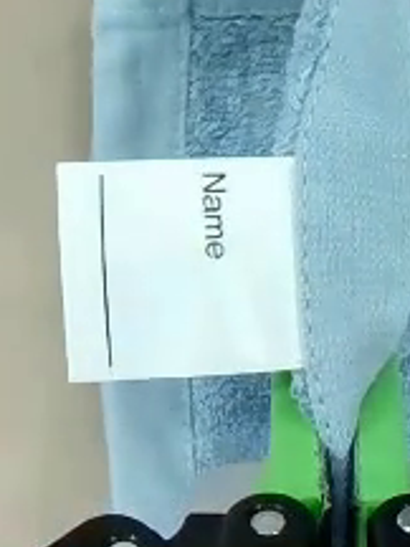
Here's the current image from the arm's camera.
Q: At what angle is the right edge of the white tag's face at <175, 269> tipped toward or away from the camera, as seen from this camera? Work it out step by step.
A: Normal (right, down, forward): x=0.09, y=0.10, z=-0.99
Result: 4° away from the camera
